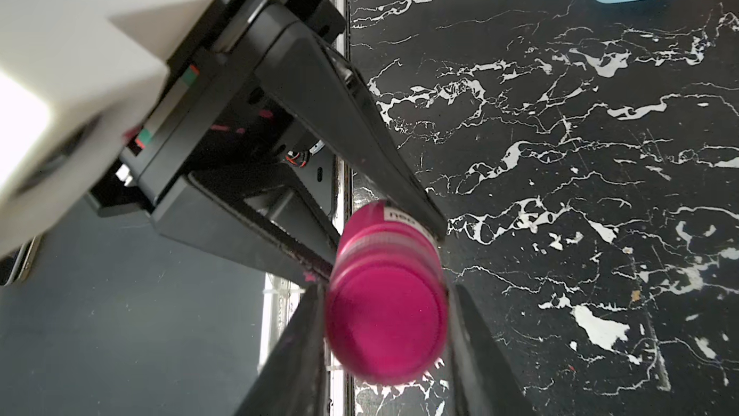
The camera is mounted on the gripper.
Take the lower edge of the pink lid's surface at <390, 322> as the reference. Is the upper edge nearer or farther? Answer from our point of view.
Nearer.
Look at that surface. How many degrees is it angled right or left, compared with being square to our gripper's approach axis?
1° left.
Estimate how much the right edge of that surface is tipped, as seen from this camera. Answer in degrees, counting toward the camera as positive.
1
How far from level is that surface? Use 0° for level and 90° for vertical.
25°.
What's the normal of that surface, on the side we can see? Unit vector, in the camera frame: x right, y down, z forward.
(-0.07, 0.25, -0.97)
